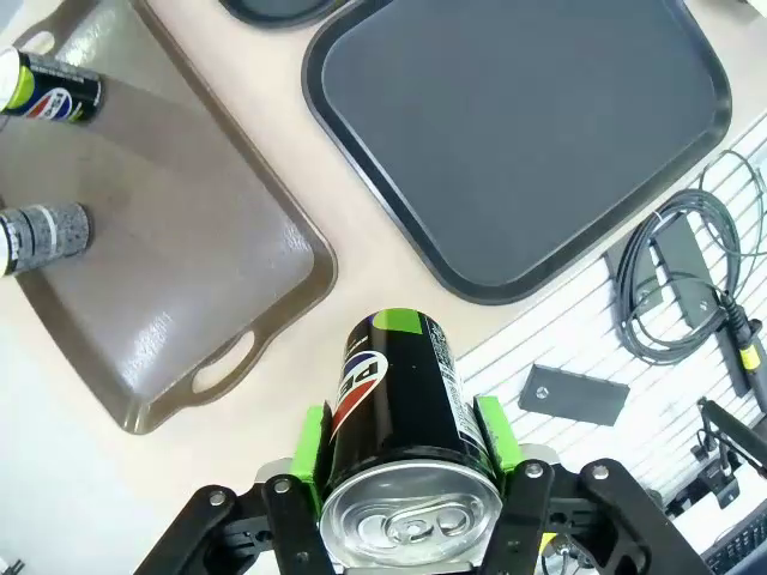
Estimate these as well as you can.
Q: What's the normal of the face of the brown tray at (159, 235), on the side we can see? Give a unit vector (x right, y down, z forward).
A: [-0.03, 0.23, -0.97]
